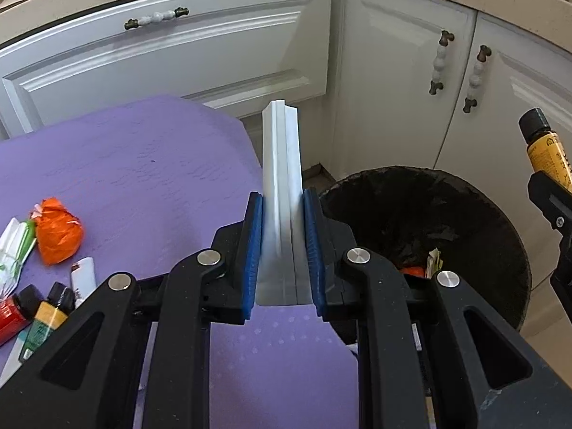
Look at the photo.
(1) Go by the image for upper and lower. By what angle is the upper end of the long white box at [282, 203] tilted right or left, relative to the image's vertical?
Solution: 1° left.
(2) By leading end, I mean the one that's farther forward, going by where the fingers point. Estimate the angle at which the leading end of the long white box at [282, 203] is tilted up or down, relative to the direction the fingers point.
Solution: 33° up.
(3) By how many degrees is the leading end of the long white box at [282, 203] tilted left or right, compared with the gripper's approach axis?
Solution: 1° left.
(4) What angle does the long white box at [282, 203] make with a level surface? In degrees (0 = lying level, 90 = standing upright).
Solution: 14°.
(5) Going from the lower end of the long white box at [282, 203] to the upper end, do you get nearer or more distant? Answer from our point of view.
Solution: More distant.
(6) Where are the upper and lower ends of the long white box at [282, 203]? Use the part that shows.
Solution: [279, 100] and [284, 306]
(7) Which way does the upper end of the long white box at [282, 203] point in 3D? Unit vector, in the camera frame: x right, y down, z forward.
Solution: x=-0.03, y=-0.91, z=0.41
